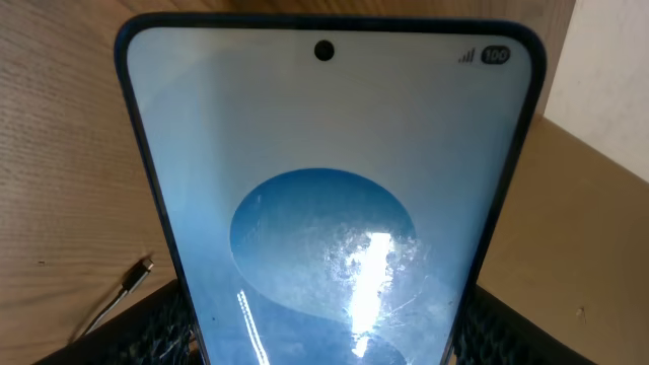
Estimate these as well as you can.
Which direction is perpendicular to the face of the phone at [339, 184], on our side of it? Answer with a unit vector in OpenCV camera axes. x=-0.06, y=0.43, z=-0.90
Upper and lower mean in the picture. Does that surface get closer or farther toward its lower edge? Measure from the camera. farther
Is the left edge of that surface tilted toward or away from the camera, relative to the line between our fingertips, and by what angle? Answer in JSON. {"direction": "away", "degrees": 3}
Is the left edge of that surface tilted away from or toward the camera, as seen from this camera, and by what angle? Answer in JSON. {"direction": "away", "degrees": 1}
